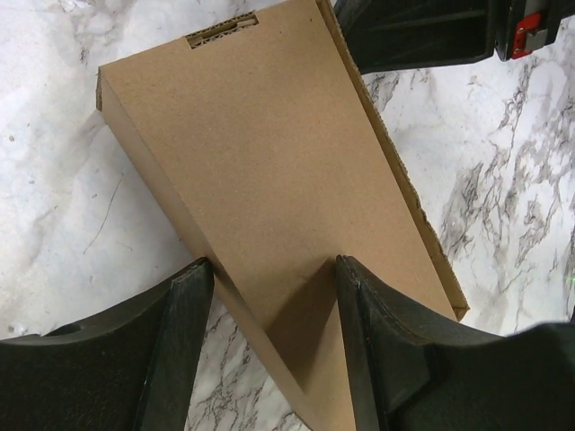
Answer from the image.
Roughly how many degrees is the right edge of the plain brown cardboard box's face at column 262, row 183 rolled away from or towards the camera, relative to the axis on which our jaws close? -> away by 28°
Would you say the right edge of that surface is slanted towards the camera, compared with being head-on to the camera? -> nope
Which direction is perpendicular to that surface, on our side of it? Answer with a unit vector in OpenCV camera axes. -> (0.46, -0.02, -0.89)
